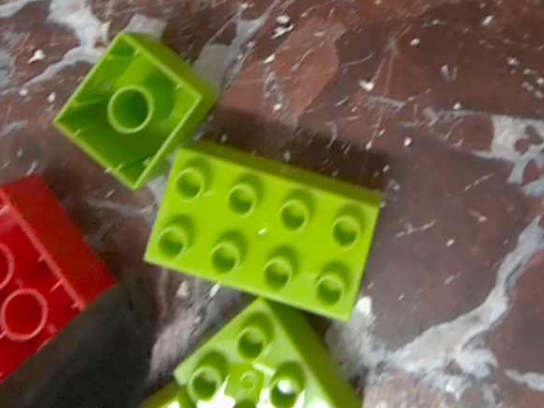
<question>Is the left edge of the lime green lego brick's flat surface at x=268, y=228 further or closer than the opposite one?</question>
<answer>Further.</answer>
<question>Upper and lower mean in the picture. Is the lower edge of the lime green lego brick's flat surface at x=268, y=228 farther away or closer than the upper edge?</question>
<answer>Farther away.</answer>
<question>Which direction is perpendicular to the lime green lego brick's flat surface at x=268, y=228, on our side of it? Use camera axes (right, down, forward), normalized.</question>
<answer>[-0.20, 0.19, -0.96]</answer>
